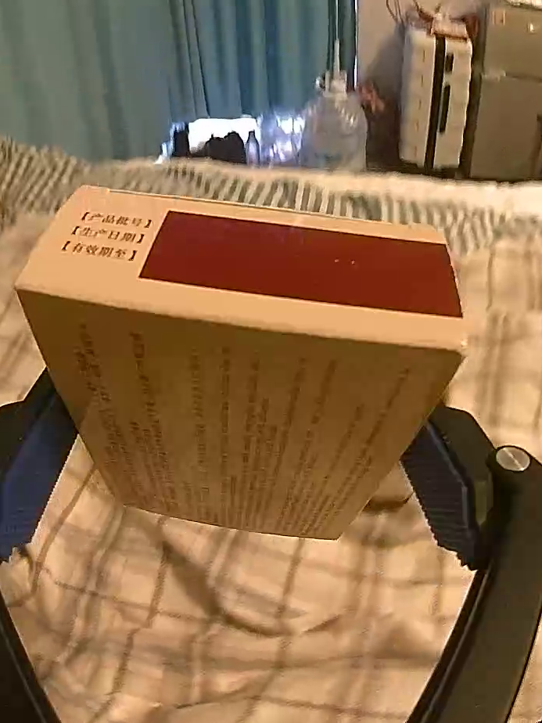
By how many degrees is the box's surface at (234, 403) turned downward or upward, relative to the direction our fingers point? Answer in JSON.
{"direction": "down", "degrees": 23}
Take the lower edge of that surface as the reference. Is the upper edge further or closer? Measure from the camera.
Closer
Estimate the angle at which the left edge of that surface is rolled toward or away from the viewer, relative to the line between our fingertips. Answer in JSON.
{"direction": "away", "degrees": 10}
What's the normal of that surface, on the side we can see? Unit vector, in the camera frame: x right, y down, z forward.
[-0.12, 0.79, -0.60]
